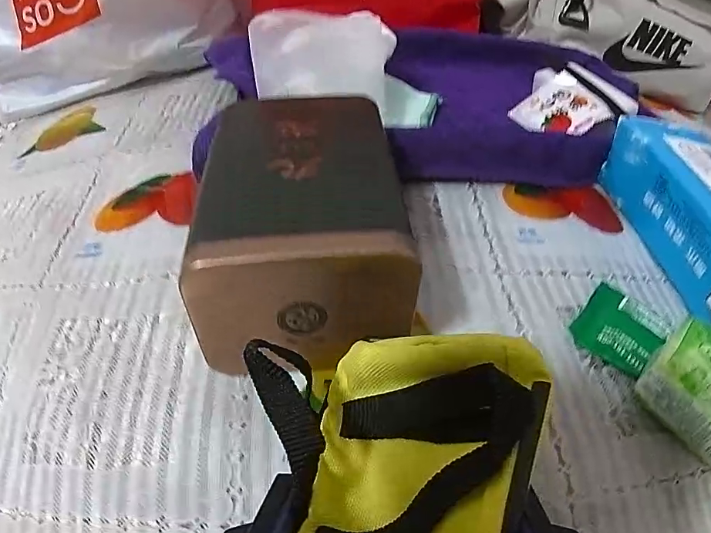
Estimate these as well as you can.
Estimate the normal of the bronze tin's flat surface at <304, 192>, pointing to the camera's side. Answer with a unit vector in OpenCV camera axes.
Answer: x=0.03, y=-0.70, z=-0.71
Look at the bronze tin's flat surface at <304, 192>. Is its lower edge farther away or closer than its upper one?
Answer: closer
